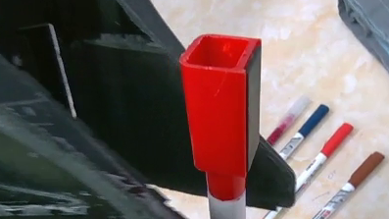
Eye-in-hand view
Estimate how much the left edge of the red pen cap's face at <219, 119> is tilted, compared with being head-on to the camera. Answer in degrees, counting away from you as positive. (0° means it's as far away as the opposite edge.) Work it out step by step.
Normal (right, down, forward): (-0.17, 0.58, -0.79)
Result: 9
